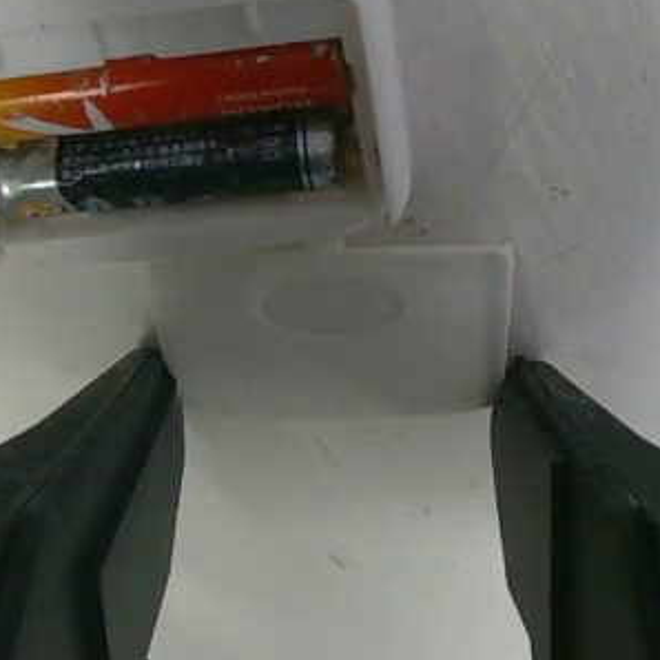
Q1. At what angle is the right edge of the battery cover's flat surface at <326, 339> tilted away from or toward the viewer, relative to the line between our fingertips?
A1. 2° toward

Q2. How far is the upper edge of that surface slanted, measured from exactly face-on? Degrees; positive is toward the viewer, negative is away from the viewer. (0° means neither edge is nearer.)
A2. 41

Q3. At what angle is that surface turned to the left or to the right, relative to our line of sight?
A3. 5° left

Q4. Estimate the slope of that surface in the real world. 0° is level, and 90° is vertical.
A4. 4°

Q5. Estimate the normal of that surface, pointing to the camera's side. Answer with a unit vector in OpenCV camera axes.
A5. (-0.06, 0.65, -0.76)

